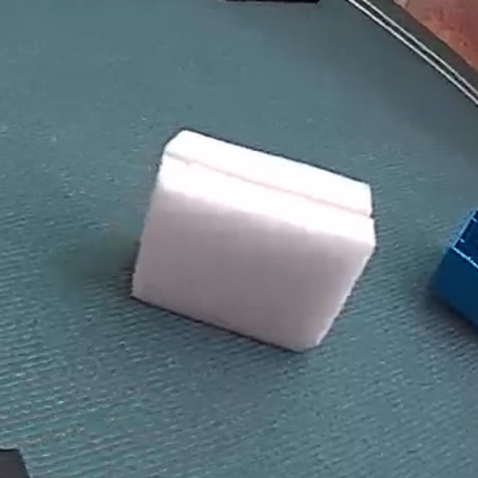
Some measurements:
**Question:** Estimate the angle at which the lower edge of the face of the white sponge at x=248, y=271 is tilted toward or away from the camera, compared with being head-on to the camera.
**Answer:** Away from the camera by 40°

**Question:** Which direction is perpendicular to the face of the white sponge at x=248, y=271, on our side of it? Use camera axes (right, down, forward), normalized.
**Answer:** x=-0.09, y=0.61, z=-0.79

